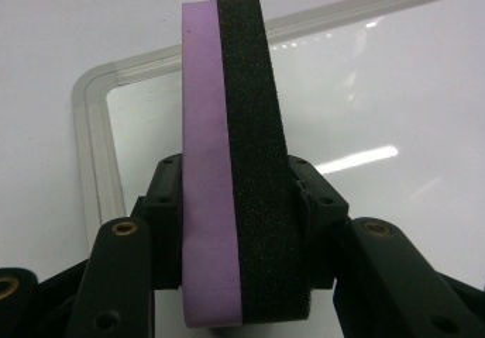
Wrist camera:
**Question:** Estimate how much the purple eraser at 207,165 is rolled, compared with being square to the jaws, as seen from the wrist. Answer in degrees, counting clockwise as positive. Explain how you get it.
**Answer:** Ends: upper 200,2; lower 213,326
Axis, lower to upper (right, down, forward): (-0.08, -0.92, 0.38)
Fingers: (-0.12, -0.30, 0.95)
Result: -2

